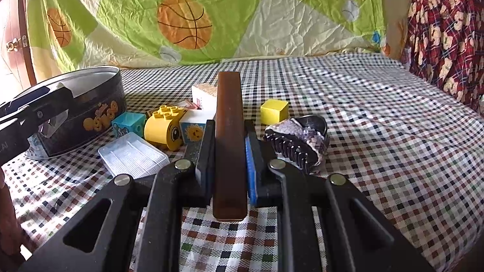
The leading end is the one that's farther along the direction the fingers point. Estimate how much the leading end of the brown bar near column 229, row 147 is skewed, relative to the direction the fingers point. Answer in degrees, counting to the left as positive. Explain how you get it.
Ends: upper column 229, row 71; lower column 229, row 221
Axis, lower to upper (right, down, forward): [-0.04, -0.86, 0.50]
Fingers: [-0.07, -0.54, 0.84]
Result: 0
